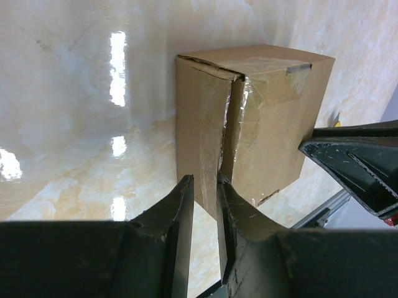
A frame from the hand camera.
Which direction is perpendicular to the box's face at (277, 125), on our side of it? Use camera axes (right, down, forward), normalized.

[0.64, 0.42, -0.64]

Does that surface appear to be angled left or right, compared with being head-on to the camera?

Right

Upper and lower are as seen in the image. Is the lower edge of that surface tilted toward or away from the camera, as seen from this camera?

Away

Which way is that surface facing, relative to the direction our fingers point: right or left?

Right

